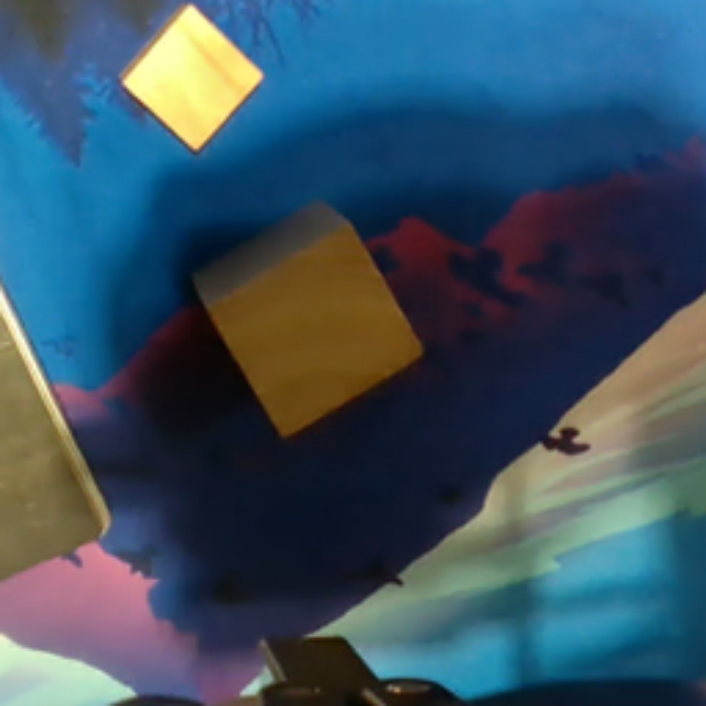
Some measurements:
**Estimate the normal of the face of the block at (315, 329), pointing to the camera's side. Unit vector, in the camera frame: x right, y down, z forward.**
[0.13, 0.30, -0.95]

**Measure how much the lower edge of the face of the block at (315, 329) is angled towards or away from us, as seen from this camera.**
Away by 16°.

